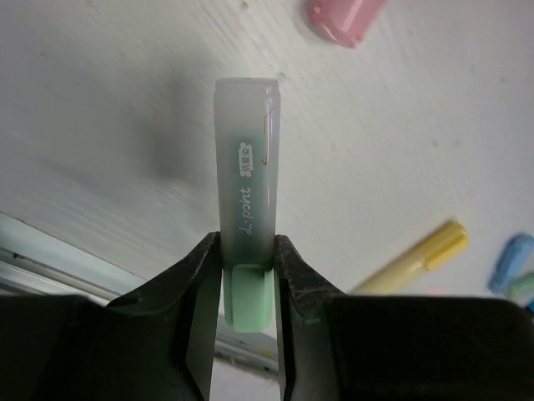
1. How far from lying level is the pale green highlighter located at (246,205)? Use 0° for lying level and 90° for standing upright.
7 degrees
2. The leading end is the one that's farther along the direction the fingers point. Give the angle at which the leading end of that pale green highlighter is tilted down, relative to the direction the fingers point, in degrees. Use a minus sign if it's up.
-66
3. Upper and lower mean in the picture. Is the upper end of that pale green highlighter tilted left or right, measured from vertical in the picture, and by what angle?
0 degrees
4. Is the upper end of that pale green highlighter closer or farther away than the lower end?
closer
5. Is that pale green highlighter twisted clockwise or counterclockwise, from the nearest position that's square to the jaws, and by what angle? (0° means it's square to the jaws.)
1 degree clockwise
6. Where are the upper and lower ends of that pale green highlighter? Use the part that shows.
(245,78) and (246,332)
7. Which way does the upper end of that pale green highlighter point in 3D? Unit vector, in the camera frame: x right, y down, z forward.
x=0.02, y=-0.89, z=-0.45
